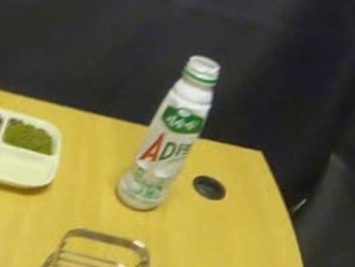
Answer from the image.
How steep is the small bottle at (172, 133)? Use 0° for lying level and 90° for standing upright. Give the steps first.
Ends: lower (131, 206); upper (204, 57)
Axis, upper to lower (right, down, forward): x=-0.39, y=0.86, z=0.32
Up: x=0.36, y=-0.84, z=-0.40
Result: 85 degrees
